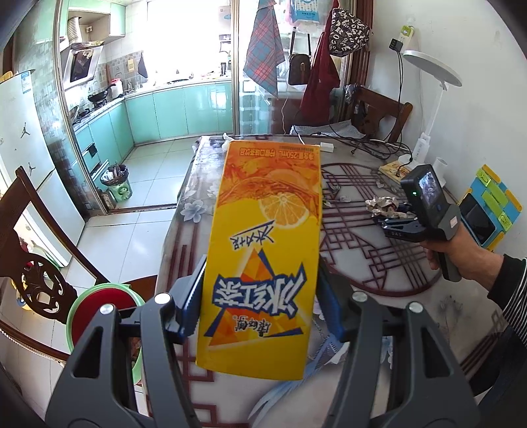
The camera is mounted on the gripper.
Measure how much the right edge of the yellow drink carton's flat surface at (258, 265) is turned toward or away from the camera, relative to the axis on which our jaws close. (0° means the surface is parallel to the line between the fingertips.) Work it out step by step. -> Normal (right, down, forward): (-0.04, -0.34, -0.94)
Line between the fingertips: (1.00, 0.01, 0.02)
Result: 4 degrees toward
